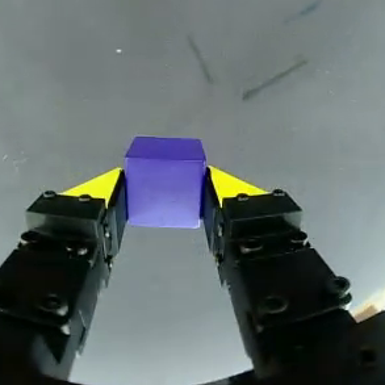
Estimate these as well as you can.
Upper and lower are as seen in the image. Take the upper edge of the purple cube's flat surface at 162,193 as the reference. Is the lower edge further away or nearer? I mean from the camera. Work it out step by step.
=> Normal (right, down, forward): (0.07, 0.49, -0.87)
Result: further away
